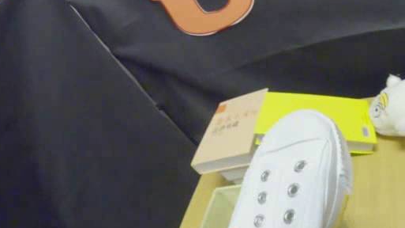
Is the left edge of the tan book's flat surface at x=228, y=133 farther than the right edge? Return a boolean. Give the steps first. Normal (right, down, forward): x=-0.57, y=-0.71, z=-0.41
Result: True
